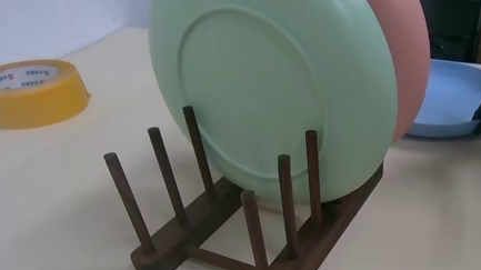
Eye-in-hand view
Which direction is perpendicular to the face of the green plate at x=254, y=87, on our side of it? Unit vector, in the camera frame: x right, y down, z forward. [-0.52, 0.44, -0.73]
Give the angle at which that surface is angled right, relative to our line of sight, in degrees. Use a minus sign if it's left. -32
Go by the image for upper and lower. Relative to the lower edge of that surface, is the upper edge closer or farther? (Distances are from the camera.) closer
